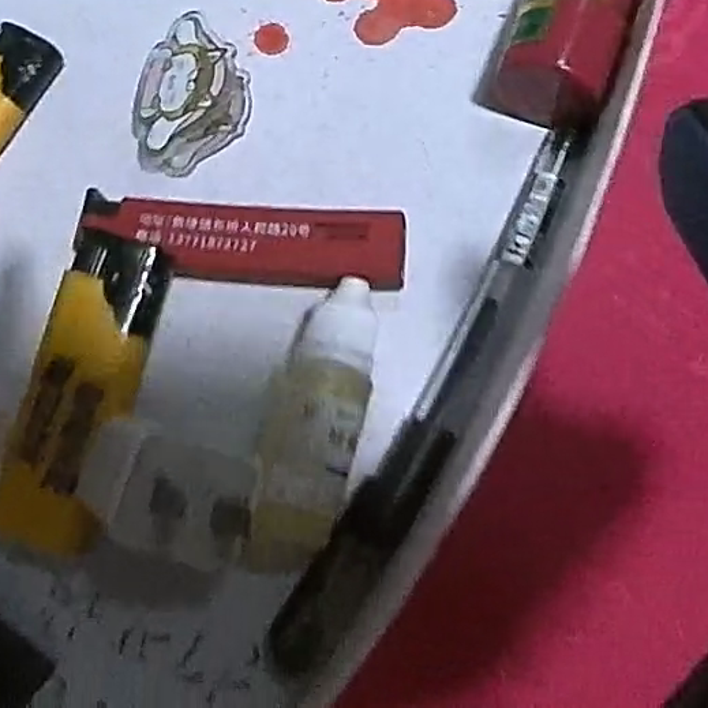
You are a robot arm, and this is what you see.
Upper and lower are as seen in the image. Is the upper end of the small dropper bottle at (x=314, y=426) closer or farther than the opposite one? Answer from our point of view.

Farther

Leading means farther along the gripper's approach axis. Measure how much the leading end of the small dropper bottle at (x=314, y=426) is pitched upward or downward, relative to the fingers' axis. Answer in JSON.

{"direction": "up", "degrees": 24}

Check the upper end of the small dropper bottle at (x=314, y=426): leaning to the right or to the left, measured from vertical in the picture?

Right

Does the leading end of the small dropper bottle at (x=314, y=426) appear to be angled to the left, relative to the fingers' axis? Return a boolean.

False

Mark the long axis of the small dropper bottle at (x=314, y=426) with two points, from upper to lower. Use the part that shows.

(x=349, y=275) and (x=276, y=573)

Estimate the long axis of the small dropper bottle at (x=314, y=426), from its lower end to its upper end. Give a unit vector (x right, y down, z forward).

[0.19, -0.94, 0.29]

